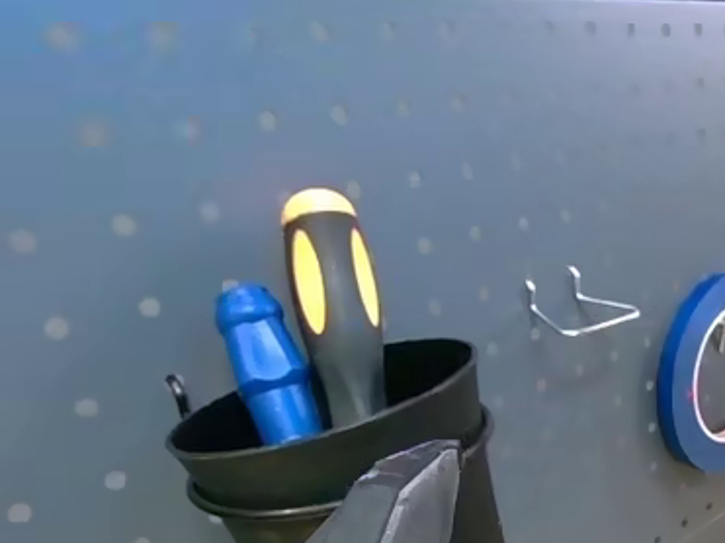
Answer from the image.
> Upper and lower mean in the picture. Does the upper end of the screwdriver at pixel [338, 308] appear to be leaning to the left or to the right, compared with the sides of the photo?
To the left.
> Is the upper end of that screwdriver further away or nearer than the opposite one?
Further away.
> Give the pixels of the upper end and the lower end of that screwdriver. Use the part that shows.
[311, 188] and [364, 422]
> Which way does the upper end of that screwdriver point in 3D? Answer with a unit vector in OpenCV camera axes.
x=-0.18, y=-0.94, z=0.28
